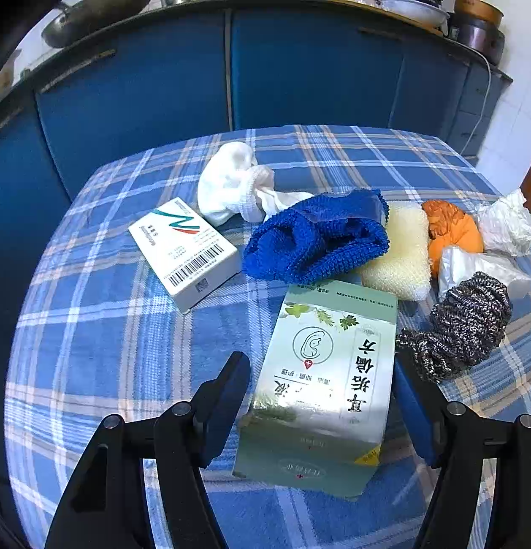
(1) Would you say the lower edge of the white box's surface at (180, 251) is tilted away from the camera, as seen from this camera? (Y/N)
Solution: N
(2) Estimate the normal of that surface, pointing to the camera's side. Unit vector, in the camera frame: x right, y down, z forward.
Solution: [-0.08, -0.61, -0.79]
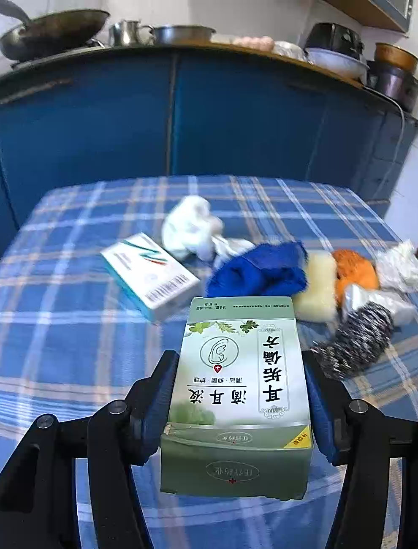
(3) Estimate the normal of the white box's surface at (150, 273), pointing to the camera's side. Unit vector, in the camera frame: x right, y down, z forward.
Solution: [0.05, -0.71, -0.70]
